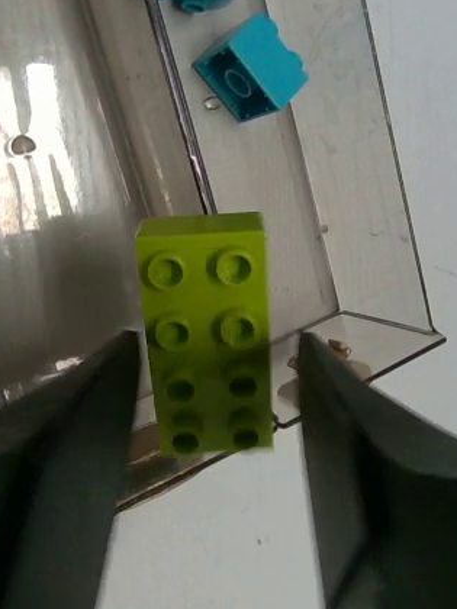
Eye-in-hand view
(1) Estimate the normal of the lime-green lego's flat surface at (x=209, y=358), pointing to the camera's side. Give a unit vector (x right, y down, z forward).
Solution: (0.05, 0.37, -0.93)
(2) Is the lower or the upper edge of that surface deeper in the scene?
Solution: lower
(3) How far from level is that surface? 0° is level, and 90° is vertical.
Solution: 26 degrees
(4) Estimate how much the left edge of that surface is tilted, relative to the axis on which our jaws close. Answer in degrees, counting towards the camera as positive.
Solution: 4
